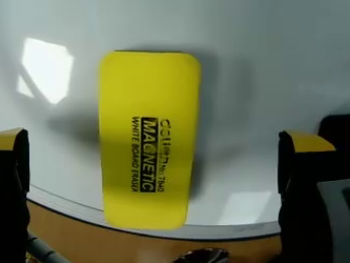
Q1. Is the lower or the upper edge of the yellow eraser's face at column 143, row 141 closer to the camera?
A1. the upper edge

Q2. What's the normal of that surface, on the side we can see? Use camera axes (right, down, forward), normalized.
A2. x=0.10, y=0.34, z=-0.94

